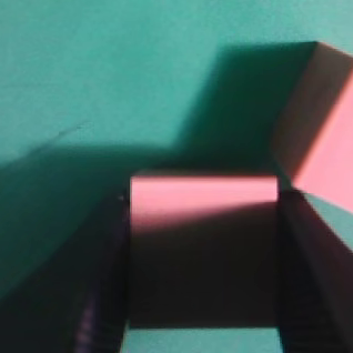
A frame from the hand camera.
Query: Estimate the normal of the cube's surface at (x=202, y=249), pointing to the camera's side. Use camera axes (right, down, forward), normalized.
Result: [-0.02, 0.16, -0.99]
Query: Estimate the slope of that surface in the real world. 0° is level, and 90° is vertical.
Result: 14°.
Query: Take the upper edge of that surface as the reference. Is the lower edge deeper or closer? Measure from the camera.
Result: Deeper.
